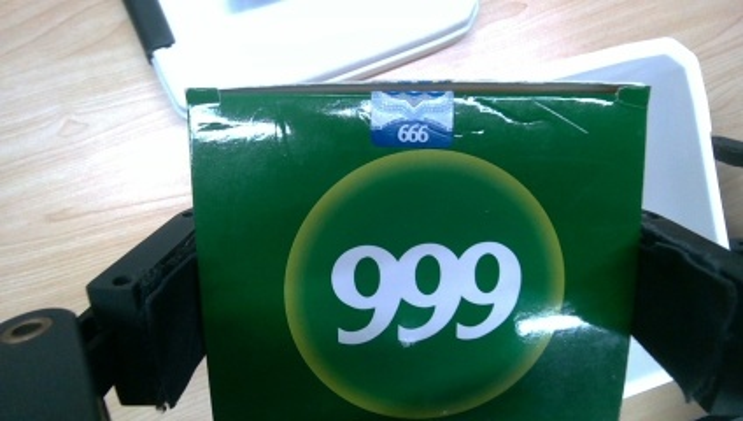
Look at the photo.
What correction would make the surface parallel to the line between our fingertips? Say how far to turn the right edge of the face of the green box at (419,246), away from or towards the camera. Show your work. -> Normal (right, down, forward): (0.05, 0.16, -0.99)
Line between the fingertips: (1.00, 0.01, 0.00)
Result: turn it 3 deg towards the camera
